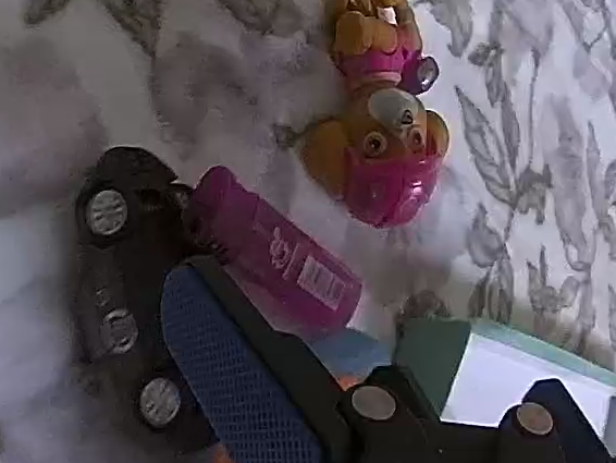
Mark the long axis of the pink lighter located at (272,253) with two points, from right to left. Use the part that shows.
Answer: (347,321) and (195,186)
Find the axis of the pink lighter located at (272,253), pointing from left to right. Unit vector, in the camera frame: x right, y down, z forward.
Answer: [0.48, 0.44, 0.76]
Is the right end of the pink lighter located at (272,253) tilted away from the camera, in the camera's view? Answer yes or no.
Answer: Yes.
